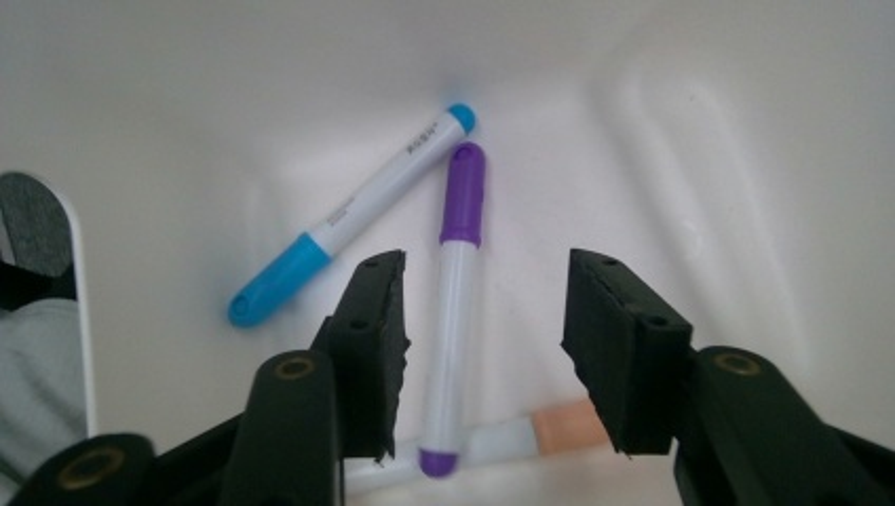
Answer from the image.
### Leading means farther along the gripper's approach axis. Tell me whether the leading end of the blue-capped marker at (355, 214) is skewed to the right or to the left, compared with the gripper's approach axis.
to the right

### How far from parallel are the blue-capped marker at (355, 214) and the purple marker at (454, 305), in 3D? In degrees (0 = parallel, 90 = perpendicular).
39°

